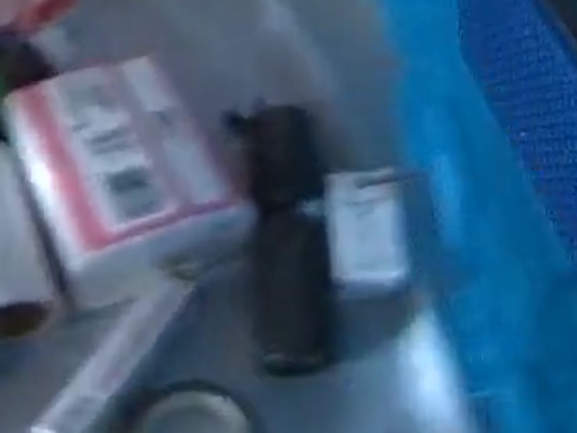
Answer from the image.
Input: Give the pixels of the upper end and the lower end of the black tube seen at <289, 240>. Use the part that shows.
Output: <278, 104> and <297, 376>
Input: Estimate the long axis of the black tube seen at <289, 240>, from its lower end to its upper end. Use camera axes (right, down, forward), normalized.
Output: (-0.08, -0.89, 0.46)
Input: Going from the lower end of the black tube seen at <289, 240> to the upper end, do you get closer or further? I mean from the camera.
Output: Further
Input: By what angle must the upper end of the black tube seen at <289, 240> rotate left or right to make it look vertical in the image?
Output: Turn it 4° right
